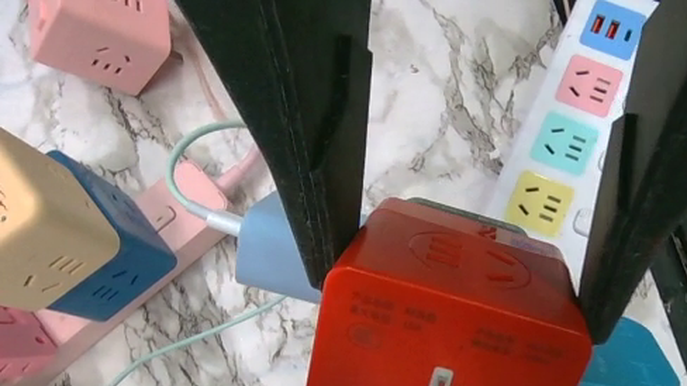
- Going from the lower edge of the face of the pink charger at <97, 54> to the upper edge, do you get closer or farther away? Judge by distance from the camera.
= closer
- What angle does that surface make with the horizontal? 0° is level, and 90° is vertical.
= 87°
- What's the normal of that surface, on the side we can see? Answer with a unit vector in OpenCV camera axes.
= x=0.15, y=0.87, z=-0.47
